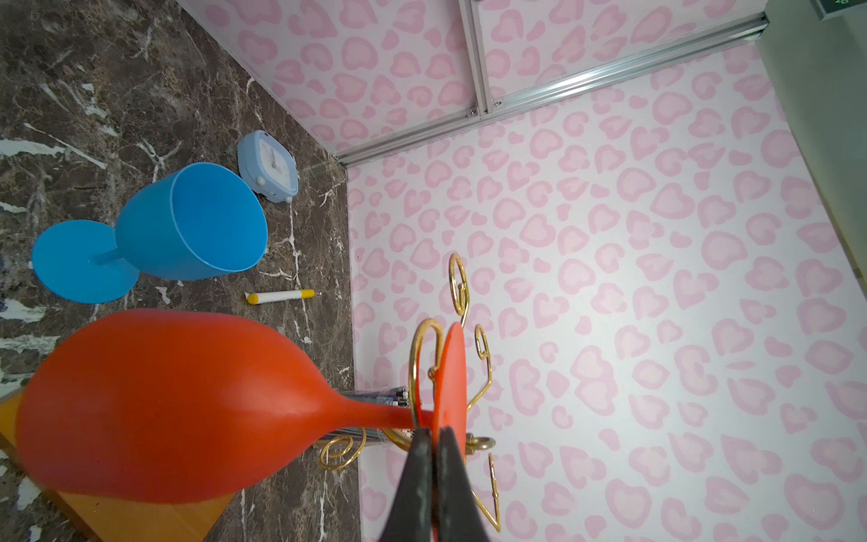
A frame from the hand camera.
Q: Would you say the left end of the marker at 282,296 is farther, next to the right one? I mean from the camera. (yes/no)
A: No.
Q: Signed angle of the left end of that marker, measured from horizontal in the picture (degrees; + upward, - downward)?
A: -5
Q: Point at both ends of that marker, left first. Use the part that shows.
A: 247,299 and 314,293
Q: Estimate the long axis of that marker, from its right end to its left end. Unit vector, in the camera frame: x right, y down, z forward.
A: x=-0.25, y=-0.01, z=-0.97
